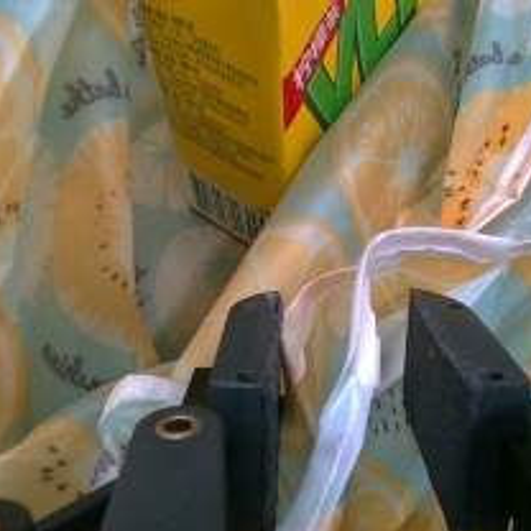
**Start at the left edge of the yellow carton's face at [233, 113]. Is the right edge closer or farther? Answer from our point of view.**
closer

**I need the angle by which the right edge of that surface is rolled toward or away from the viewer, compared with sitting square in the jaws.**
toward by 36°

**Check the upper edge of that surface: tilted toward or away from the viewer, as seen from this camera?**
toward

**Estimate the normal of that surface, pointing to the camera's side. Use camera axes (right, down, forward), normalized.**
[-0.61, 0.65, -0.45]

